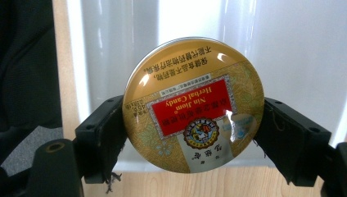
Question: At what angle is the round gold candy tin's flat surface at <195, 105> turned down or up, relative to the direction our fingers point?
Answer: Up by 2°

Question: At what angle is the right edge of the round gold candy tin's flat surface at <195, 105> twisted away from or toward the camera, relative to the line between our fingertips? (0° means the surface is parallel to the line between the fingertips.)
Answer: Away from the camera by 3°

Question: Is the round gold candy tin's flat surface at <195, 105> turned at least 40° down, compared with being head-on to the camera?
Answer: No

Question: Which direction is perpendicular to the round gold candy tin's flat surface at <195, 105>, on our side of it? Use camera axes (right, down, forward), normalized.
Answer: [0.05, 0.27, -0.96]

